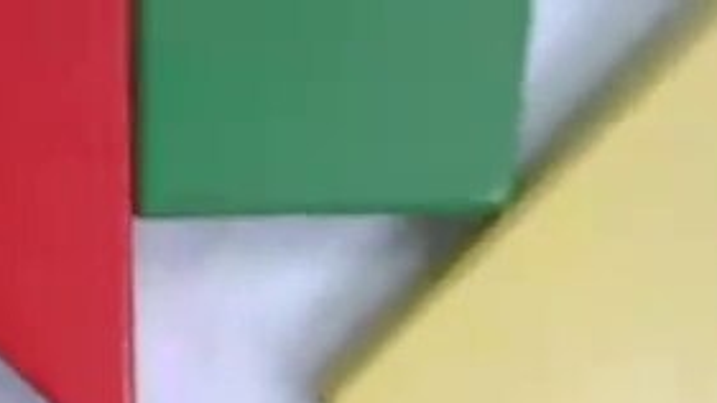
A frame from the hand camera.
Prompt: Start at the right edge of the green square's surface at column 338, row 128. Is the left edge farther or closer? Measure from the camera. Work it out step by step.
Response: Normal (right, down, forward): (0.20, 0.05, -0.98)
Result: closer

